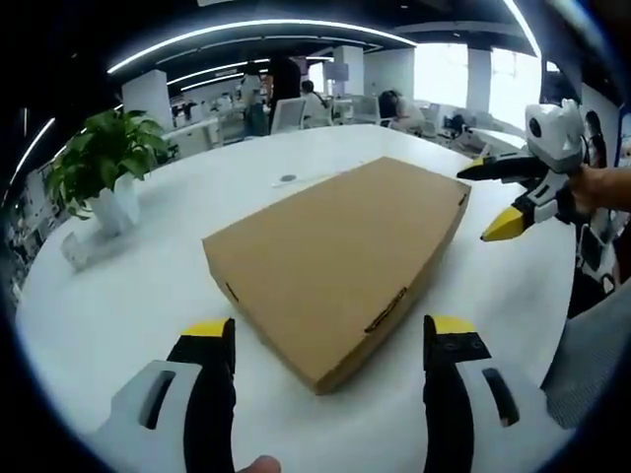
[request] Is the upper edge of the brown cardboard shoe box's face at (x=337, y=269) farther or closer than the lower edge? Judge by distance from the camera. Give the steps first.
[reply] Normal (right, down, forward): x=-0.06, y=-0.76, z=-0.64
Result: farther
